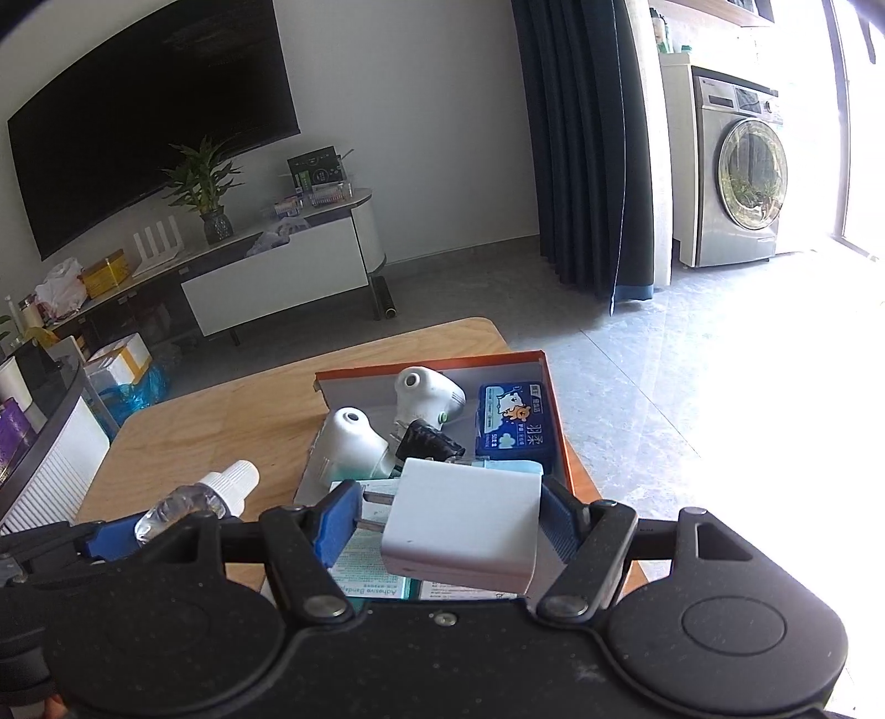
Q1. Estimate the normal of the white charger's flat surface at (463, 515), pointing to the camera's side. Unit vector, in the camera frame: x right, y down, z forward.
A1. x=-0.05, y=-0.73, z=-0.68

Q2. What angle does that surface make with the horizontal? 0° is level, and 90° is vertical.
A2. 11°

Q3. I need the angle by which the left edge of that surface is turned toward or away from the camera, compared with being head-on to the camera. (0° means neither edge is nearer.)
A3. Away by 1°

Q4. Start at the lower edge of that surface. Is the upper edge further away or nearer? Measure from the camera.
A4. Further away

